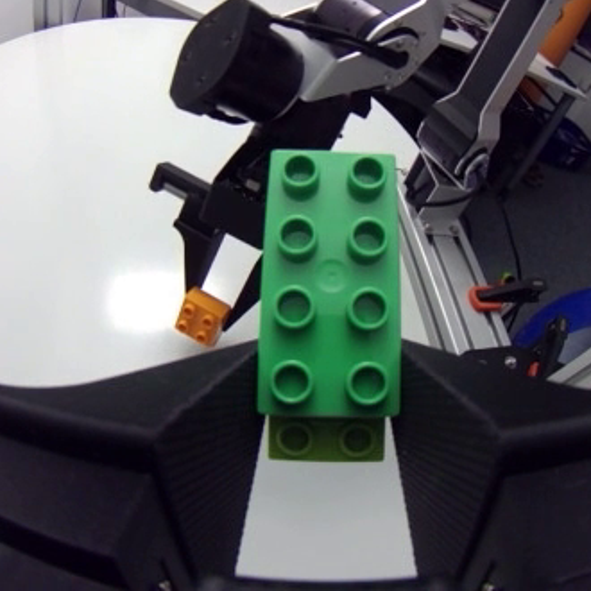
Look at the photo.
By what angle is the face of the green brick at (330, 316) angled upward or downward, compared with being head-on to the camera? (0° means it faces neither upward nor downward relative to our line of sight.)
Upward by 7°
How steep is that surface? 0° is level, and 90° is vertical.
29°
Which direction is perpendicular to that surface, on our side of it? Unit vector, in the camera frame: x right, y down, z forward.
(-0.08, -0.17, -0.98)
